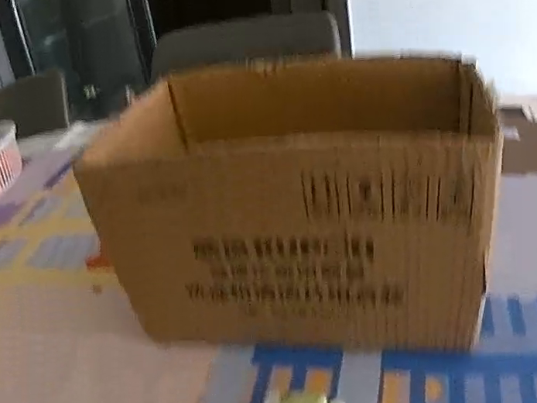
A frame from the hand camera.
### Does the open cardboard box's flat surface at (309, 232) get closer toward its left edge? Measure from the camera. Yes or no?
No

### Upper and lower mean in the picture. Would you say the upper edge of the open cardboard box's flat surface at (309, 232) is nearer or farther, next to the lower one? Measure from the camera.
Nearer

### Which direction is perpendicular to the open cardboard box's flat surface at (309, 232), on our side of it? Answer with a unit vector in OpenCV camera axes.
x=-0.24, y=0.56, z=-0.79

